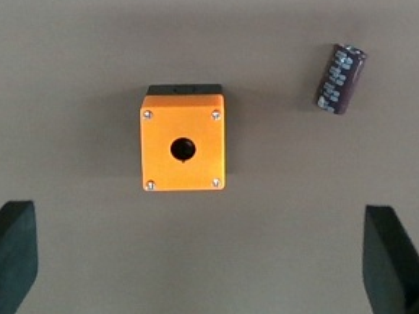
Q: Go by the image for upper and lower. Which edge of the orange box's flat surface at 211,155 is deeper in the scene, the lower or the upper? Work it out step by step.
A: Normal (right, down, forward): x=0.00, y=0.42, z=-0.91
Result: lower
